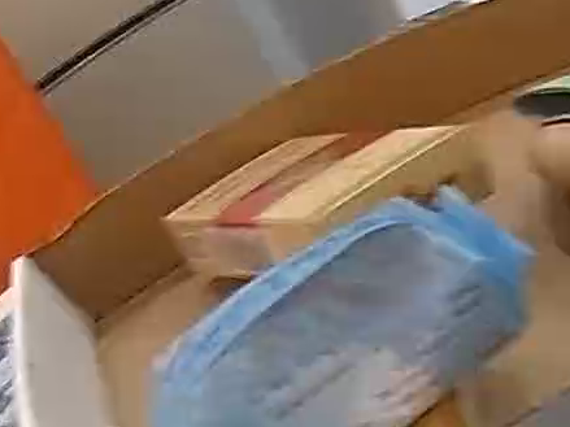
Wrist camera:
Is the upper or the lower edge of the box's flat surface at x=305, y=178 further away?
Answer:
upper
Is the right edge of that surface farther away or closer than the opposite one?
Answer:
closer
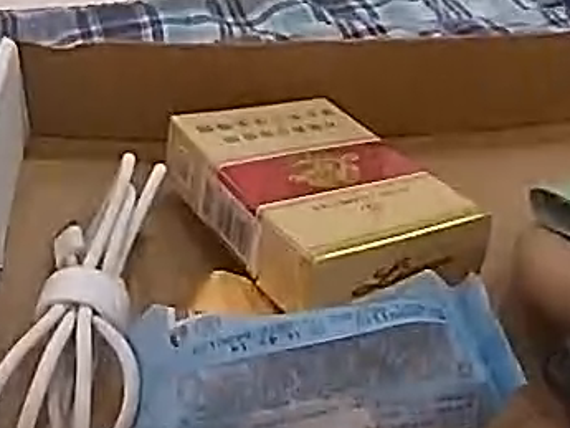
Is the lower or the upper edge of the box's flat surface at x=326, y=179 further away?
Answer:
upper
